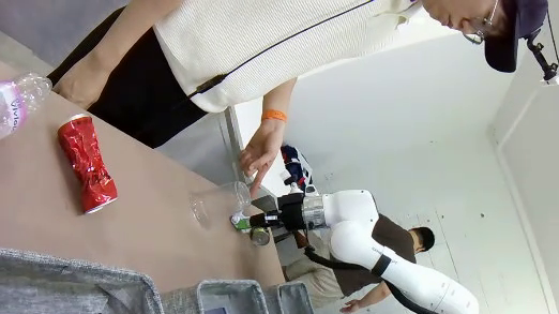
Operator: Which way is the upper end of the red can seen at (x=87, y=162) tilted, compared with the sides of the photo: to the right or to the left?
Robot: To the left
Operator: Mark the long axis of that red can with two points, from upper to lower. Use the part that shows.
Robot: (x=71, y=117) and (x=104, y=206)
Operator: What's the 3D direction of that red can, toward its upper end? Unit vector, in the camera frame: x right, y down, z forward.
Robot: (-0.39, -0.92, 0.05)
